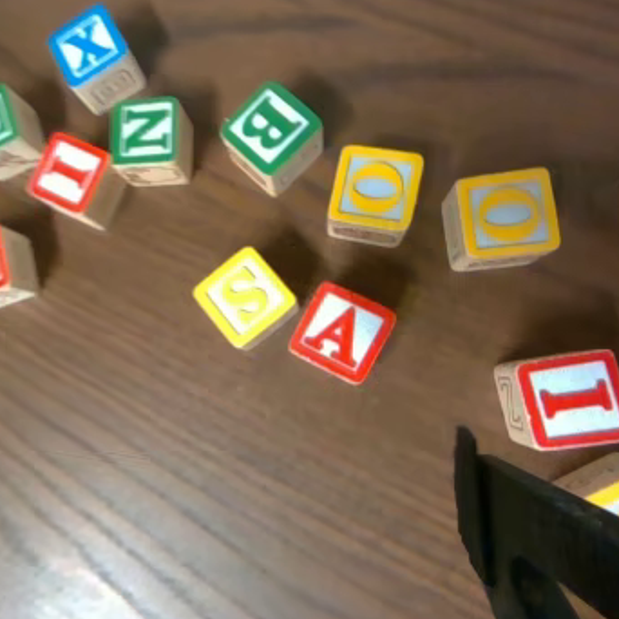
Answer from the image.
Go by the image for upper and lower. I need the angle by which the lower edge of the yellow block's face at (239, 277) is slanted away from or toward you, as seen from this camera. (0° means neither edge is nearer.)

11 deg toward

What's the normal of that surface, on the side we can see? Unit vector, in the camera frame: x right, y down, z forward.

(-0.02, -0.13, -0.99)

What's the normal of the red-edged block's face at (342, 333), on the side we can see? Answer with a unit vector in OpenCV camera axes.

(-0.03, -0.08, -1.00)

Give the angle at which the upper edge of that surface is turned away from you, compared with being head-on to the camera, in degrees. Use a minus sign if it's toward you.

3

